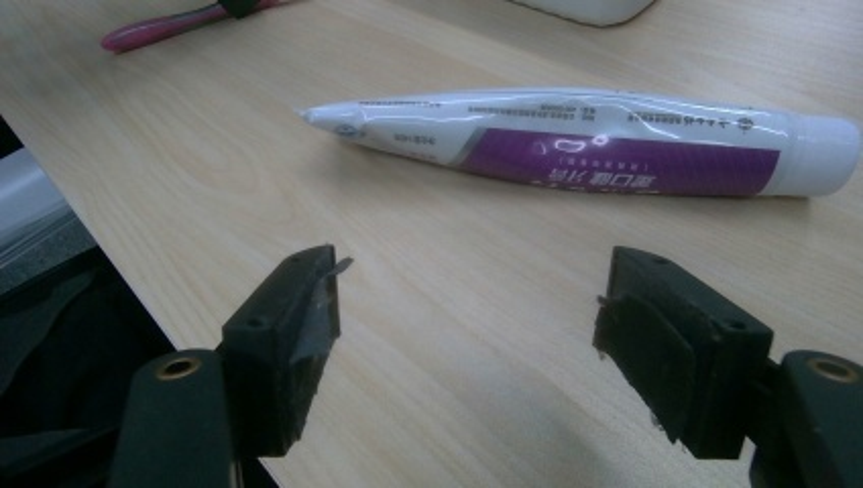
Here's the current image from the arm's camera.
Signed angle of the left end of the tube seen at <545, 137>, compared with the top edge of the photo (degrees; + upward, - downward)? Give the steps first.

Ends: left <304, 116>; right <855, 166>
Result: 5

